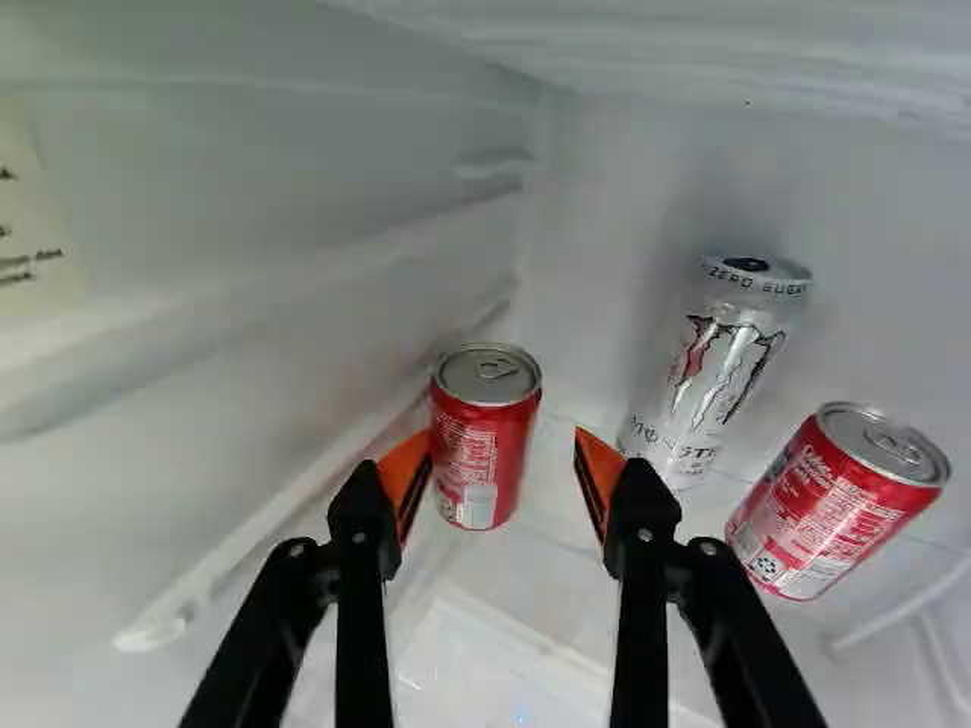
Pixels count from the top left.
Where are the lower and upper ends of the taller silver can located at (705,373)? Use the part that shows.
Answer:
(651,477) and (766,254)
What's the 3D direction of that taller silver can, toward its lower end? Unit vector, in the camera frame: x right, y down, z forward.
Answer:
x=-0.08, y=0.84, z=0.54
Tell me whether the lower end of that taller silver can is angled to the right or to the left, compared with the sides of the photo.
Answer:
to the left
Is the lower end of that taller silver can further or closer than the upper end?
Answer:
further
